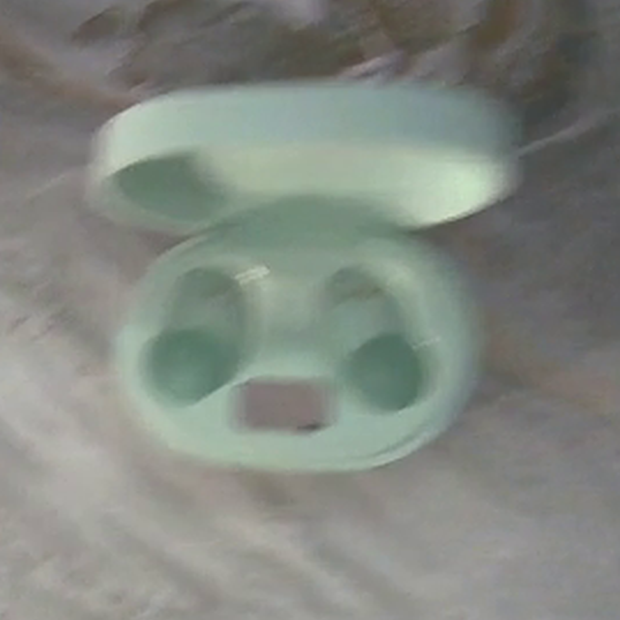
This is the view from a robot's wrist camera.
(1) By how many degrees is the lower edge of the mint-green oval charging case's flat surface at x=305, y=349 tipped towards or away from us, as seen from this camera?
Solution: towards by 14 degrees
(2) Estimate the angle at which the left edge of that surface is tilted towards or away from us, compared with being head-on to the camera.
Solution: away by 2 degrees
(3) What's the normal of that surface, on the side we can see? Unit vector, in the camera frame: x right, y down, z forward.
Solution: x=-0.02, y=-0.28, z=-0.96
